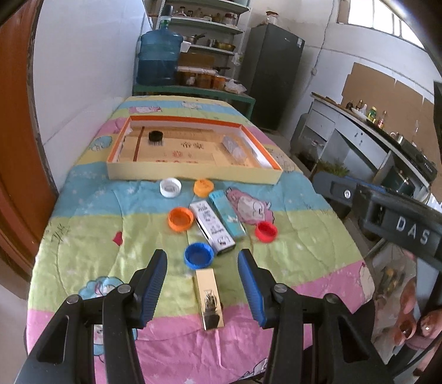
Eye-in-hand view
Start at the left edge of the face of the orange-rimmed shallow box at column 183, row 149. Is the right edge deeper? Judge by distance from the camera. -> yes
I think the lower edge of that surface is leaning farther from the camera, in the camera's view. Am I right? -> no
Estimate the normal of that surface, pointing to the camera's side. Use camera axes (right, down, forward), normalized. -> x=0.25, y=-0.74, z=-0.62
